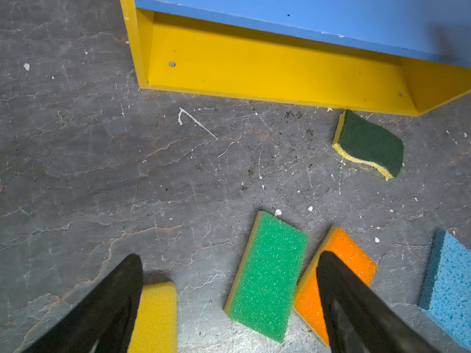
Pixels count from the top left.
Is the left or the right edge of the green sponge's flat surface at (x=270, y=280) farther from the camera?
the right edge
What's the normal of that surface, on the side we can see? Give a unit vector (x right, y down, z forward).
[0.24, -0.21, -0.95]
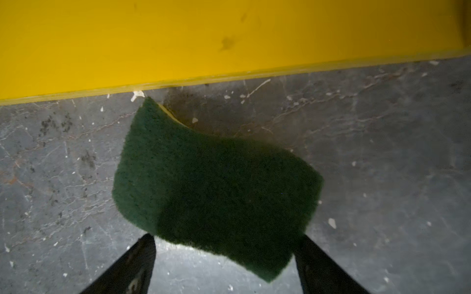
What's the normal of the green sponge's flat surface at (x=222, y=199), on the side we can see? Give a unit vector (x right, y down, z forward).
[-0.08, 0.06, -0.99]
